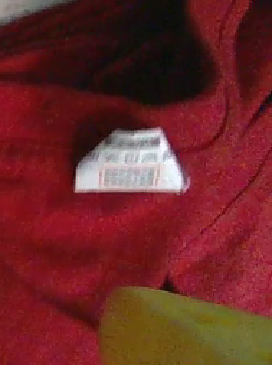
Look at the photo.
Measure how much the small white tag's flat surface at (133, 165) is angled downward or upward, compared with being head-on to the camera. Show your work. Normal (right, down, forward): (0.11, 0.65, -0.75)
Result: Down by 40°.
